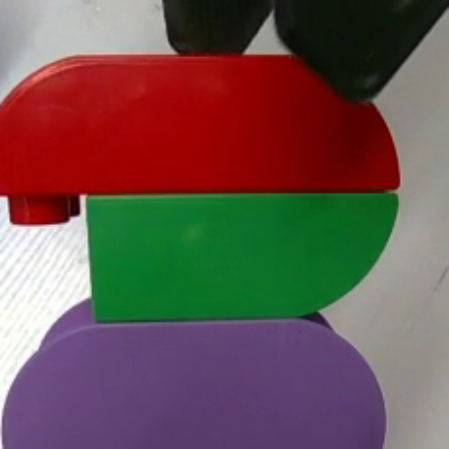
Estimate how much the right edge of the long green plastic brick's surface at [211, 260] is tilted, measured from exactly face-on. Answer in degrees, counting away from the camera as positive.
5
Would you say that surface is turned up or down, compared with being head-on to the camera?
Down
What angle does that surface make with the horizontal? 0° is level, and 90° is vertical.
24 degrees
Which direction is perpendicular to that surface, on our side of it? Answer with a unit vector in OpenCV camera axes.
[0.09, 0.10, -0.99]
